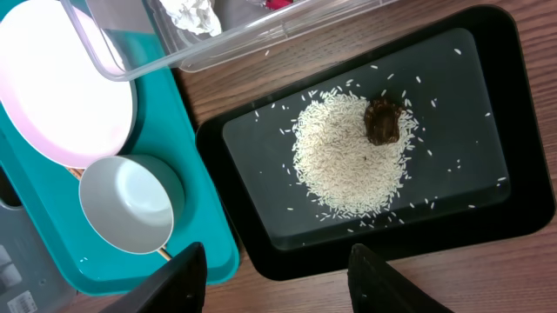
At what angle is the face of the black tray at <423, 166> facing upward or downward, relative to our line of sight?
20 deg downward.
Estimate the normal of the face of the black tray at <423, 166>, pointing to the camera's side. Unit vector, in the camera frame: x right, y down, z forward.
[-0.22, 0.30, -0.93]
